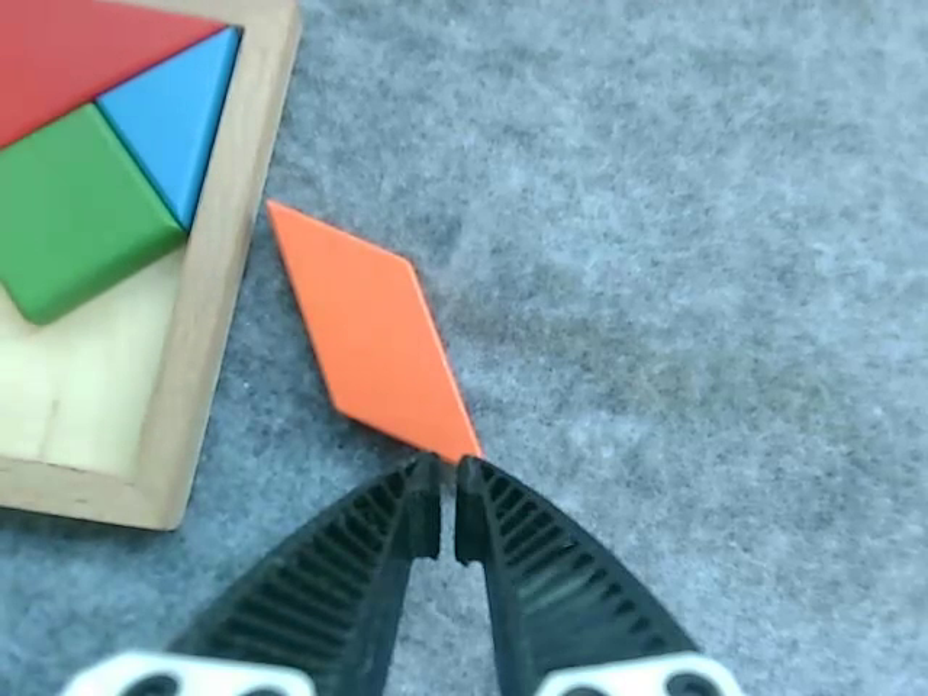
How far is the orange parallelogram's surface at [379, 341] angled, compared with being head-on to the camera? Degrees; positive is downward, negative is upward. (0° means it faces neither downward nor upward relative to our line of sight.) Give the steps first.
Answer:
Normal (right, down, forward): x=0.06, y=-0.13, z=-0.99
Result: -8
